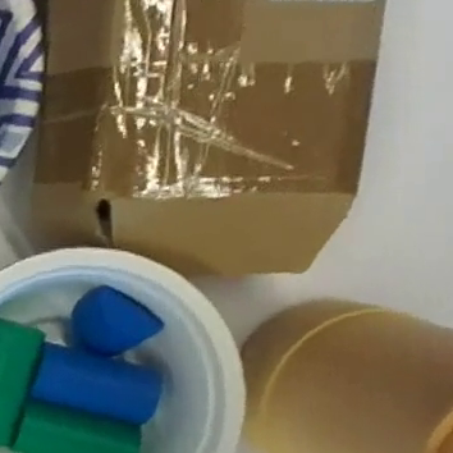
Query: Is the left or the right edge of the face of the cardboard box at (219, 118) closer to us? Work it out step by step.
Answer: Normal (right, down, forward): (0.41, 0.08, -0.91)
Result: the left edge
